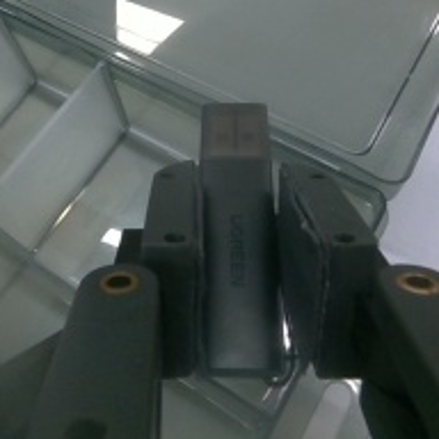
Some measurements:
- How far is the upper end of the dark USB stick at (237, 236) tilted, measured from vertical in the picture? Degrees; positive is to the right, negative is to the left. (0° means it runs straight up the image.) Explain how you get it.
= Ends: upper (227, 104); lower (248, 376)
Result: -4
